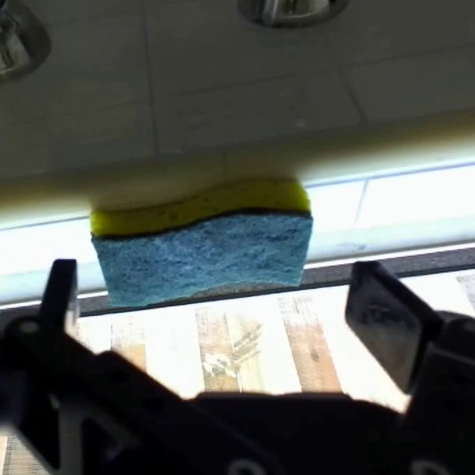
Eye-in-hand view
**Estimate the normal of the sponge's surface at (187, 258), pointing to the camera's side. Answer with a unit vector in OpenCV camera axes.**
[0.18, 0.74, -0.65]

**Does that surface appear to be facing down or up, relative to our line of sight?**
Down

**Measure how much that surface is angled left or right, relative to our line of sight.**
11 deg right

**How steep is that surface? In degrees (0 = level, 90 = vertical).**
1 deg

